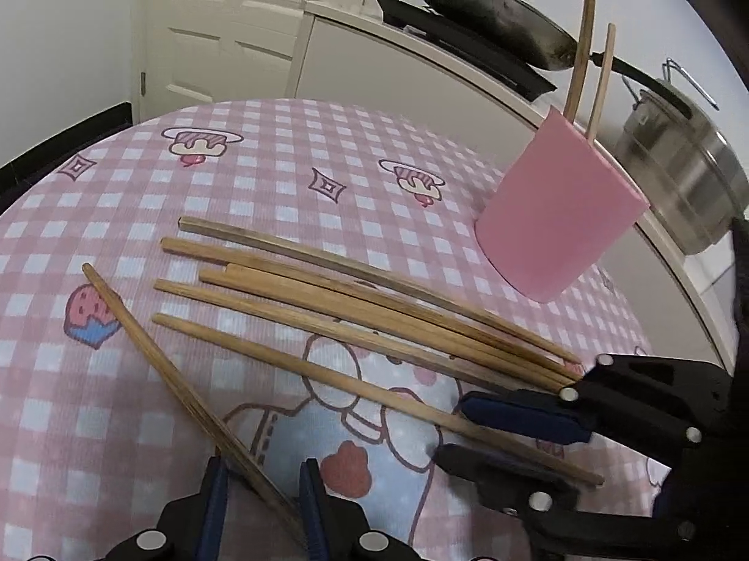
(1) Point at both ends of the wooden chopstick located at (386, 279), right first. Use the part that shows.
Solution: (580, 363) and (178, 222)
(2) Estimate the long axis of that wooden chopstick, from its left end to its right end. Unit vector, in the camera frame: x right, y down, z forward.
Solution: (0.92, 0.30, 0.26)
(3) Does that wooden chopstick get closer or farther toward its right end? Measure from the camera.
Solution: Farther.
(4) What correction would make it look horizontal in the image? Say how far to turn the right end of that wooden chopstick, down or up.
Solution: Turn it up by 19°.
